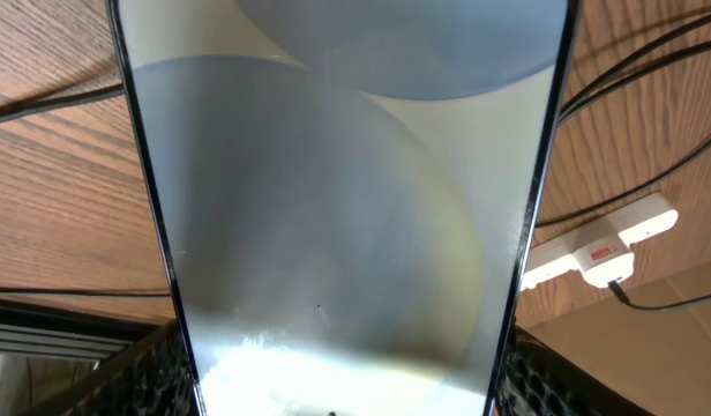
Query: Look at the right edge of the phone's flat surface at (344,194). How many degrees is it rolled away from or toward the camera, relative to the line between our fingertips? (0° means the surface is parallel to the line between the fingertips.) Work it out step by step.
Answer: Normal (right, down, forward): (-0.06, 0.37, -0.93)
Line between the fingertips: (1.00, 0.01, 0.01)
Result: 4 degrees toward the camera
